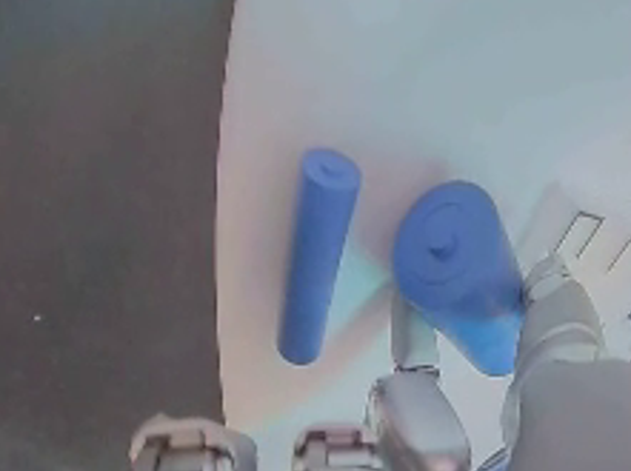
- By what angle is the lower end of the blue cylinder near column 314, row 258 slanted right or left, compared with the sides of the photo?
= Left by 11 degrees
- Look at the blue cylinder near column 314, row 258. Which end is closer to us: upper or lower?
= The upper end
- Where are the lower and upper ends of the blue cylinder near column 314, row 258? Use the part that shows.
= column 297, row 364 and column 336, row 152
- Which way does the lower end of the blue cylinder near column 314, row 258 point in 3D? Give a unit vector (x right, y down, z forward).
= x=-0.18, y=0.79, z=0.58
